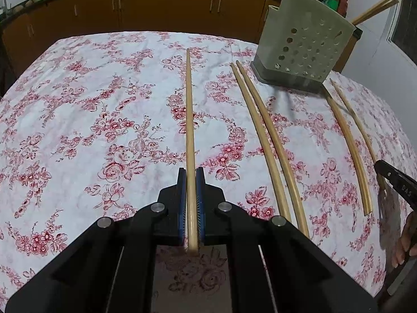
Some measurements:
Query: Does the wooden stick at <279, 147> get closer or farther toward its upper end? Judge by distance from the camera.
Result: farther
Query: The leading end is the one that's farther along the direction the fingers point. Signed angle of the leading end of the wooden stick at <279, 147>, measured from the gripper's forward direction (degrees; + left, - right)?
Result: 6
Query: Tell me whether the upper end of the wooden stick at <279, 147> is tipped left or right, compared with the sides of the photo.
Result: left
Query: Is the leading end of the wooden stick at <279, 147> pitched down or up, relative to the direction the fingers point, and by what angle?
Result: up by 37°
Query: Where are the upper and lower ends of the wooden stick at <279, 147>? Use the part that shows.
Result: <237, 60> and <305, 238>
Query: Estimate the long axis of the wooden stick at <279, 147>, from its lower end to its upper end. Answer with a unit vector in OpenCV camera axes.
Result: x=-0.14, y=-0.87, z=0.47
